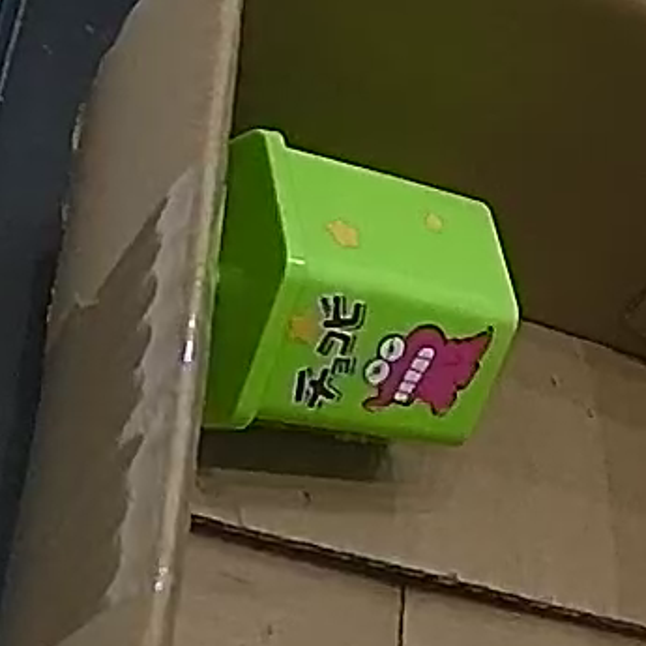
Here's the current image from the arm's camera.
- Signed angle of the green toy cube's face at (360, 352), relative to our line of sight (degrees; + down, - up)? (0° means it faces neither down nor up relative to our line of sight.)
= 36
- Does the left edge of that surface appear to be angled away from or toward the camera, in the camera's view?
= toward the camera
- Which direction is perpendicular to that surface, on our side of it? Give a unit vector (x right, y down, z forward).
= [0.29, 0.54, -0.79]
